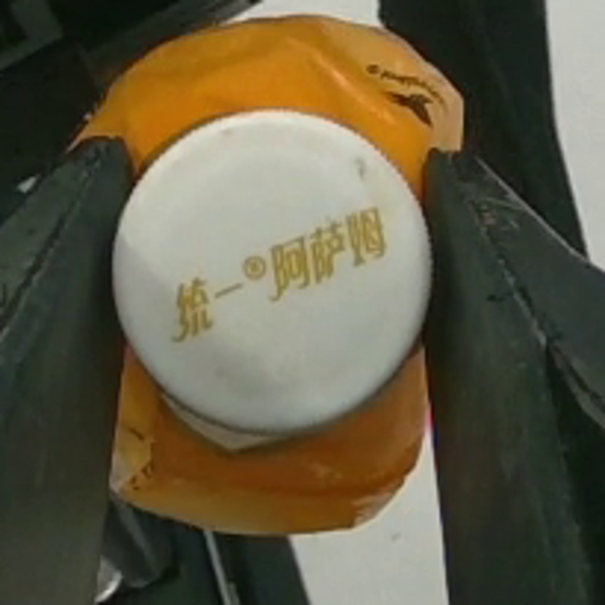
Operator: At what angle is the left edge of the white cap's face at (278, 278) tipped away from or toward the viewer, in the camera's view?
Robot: away by 1°
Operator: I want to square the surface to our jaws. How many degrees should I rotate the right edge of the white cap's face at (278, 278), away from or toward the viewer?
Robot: 0°
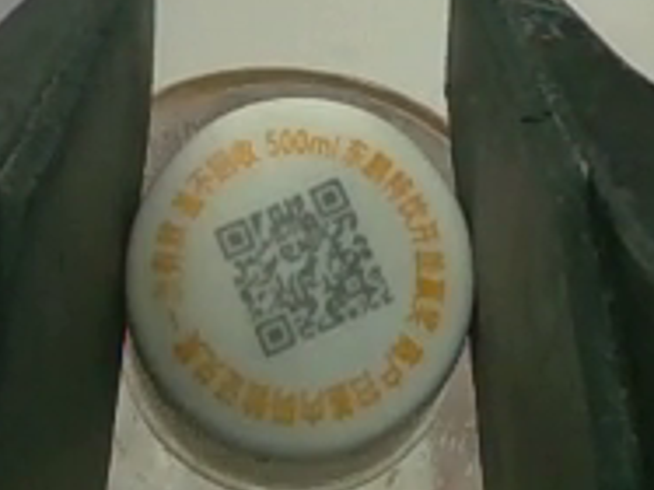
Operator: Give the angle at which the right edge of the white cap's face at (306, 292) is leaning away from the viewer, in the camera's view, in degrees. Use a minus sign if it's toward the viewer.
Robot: 0
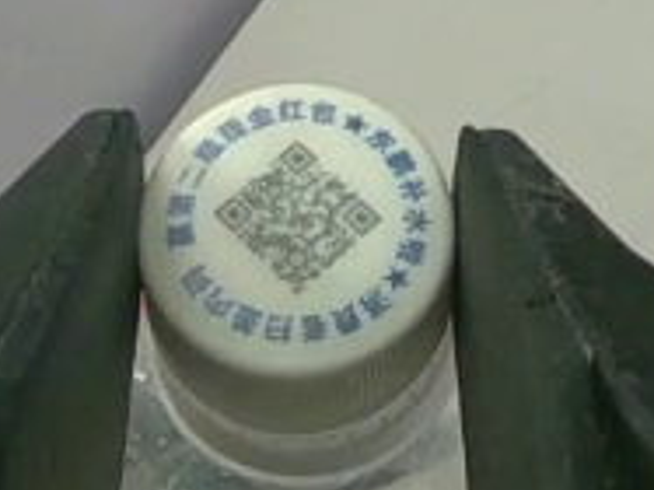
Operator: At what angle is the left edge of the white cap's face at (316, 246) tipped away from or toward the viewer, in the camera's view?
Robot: 0°
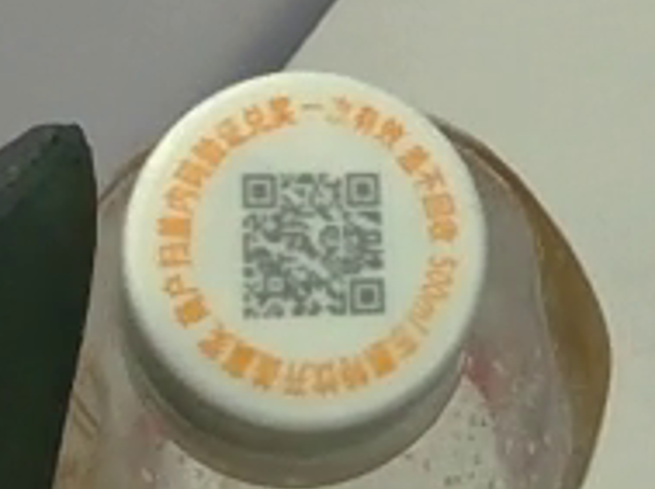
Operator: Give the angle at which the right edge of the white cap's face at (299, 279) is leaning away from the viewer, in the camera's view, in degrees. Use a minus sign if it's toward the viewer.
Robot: 5
